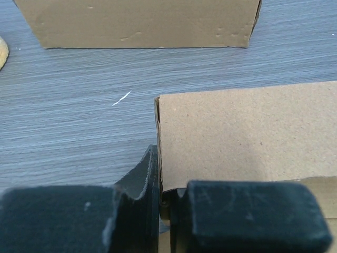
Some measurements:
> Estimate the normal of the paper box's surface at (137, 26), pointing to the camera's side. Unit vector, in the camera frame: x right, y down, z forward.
(-0.09, 0.84, -0.54)
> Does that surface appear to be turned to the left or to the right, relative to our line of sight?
Left
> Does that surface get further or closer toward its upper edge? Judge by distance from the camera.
Closer
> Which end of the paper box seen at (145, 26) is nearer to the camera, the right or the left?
Right
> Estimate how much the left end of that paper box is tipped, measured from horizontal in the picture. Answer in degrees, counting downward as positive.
1
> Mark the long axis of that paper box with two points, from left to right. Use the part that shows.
(23, 28) and (257, 25)
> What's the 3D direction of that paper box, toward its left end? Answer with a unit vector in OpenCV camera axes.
(-0.99, -0.04, 0.10)
